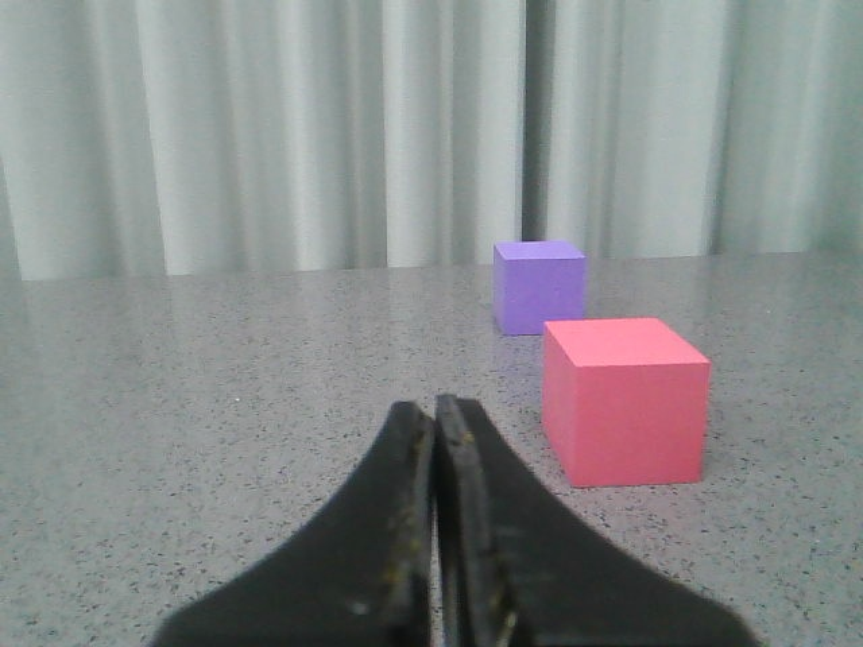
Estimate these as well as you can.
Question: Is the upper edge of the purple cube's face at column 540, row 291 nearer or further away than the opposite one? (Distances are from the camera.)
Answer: nearer

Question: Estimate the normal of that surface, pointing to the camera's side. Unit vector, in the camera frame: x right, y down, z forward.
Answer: x=0.06, y=0.33, z=-0.94

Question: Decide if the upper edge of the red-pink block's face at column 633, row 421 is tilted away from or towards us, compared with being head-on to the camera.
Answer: towards

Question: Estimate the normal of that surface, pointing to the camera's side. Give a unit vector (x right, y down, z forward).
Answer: x=0.04, y=0.34, z=-0.94

